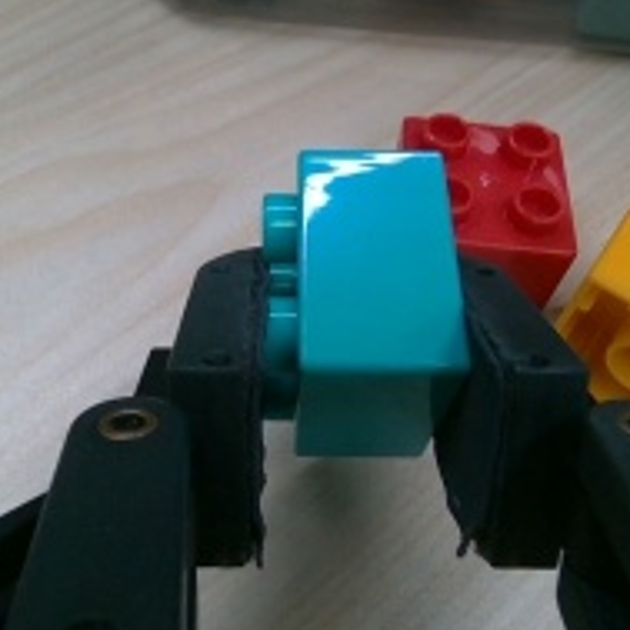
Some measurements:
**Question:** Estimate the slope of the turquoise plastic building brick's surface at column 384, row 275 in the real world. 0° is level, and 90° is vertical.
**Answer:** 5°

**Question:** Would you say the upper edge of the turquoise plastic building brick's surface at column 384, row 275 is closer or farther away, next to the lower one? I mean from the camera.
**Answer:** farther away

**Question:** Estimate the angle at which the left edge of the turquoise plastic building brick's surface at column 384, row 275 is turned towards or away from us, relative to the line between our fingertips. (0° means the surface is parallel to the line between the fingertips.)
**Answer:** 0°

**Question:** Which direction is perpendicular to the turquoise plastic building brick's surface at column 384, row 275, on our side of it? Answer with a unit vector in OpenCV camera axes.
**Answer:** (0.05, -0.44, -0.90)

